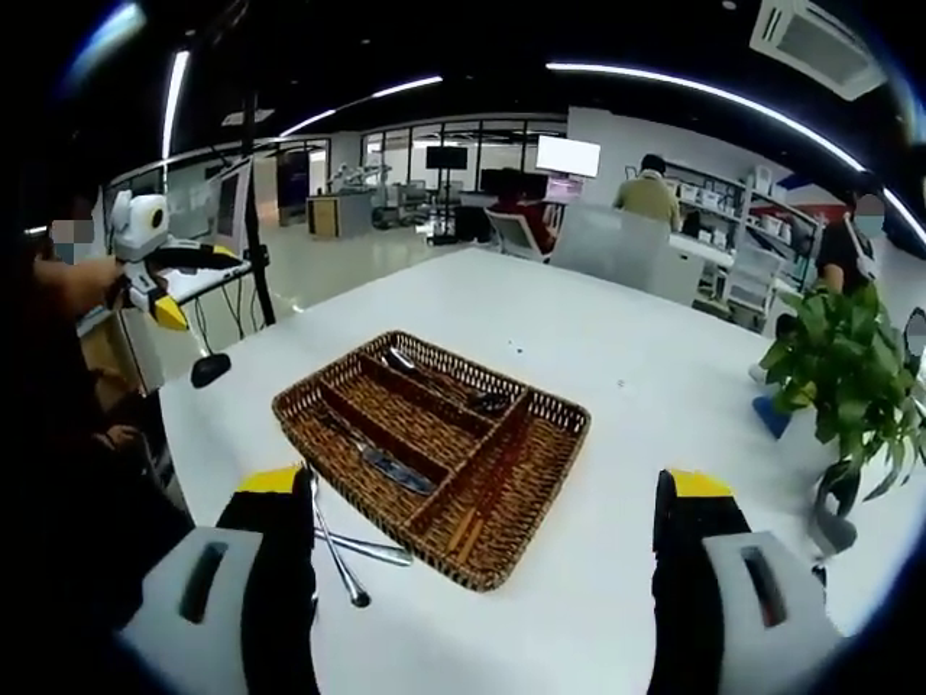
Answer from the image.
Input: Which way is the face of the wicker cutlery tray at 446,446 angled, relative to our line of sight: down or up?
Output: Up.
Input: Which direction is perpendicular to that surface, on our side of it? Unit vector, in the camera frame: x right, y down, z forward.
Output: [0.03, -0.84, -0.55]
